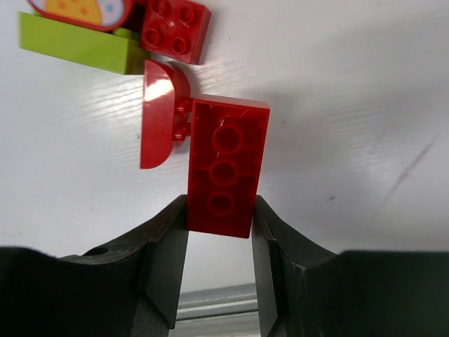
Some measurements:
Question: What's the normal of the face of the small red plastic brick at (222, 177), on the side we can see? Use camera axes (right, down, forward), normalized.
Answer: x=-0.11, y=0.33, z=-0.94

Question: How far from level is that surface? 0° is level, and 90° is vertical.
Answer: 2 deg.

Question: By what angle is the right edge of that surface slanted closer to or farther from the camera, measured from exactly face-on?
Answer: Closer to the camera by 7 deg.

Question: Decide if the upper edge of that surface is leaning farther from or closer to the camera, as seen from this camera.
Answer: Closer to the camera.

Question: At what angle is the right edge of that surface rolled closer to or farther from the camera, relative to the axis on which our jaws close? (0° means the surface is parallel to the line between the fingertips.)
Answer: Closer to the camera by 5 deg.

